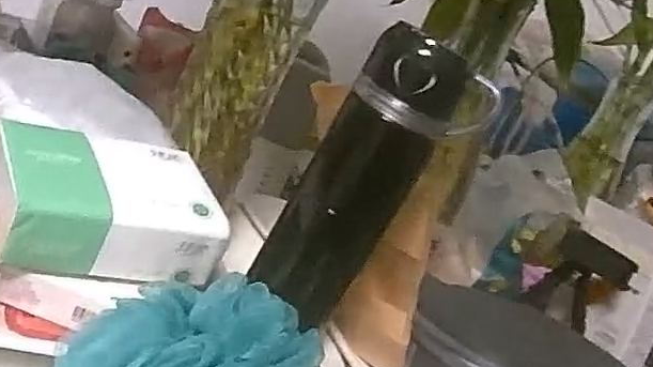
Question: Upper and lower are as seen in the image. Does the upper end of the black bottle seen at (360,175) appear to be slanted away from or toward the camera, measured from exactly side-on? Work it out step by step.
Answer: Ends: upper (444,44); lower (272,306)
Axis, lower to upper (right, down, forward): [0.53, -0.81, -0.26]
Result: Toward the camera

